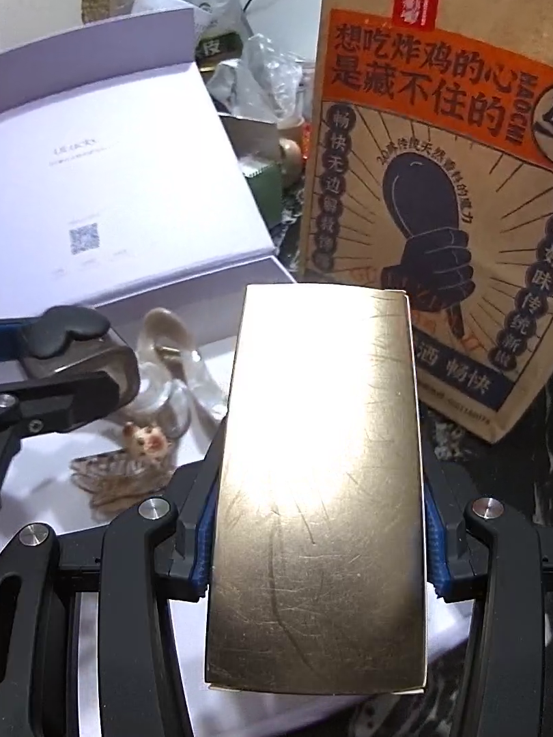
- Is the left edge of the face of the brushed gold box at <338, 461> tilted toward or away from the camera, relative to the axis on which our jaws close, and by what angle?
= 1 degree away
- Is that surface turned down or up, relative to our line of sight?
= Up
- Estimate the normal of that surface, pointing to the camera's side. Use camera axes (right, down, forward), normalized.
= [-0.11, -0.44, -0.89]
